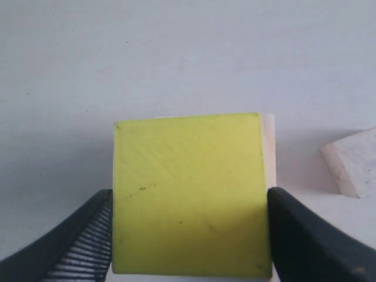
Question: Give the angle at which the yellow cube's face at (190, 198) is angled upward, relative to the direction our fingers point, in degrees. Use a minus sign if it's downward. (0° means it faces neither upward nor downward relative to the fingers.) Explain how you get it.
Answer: Normal (right, down, forward): (-0.11, -0.12, -0.99)
Fingers: (-0.01, -0.39, 0.92)
Result: 29

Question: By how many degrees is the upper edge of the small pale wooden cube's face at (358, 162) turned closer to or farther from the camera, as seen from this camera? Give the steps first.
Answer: Normal (right, down, forward): (-0.24, -0.10, -0.97)
Result: 2 degrees farther

